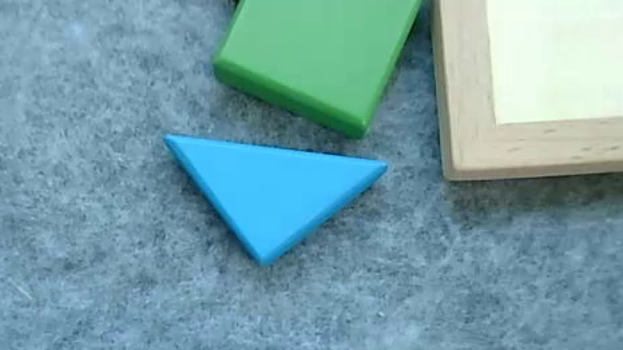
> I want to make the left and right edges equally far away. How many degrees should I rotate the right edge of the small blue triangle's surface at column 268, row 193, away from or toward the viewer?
0 deg
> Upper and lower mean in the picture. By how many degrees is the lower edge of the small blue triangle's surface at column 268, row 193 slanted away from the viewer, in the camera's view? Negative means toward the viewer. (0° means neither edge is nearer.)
-16
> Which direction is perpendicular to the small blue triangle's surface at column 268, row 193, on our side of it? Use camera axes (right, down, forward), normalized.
(0.07, -0.30, -0.95)
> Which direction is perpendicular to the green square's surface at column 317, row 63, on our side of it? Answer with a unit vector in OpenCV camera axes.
(0.05, -0.27, -0.96)
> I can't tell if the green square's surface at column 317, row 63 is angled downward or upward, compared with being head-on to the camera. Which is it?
upward
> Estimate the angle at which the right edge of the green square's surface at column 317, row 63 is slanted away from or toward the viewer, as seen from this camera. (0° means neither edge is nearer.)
4 deg away from the viewer
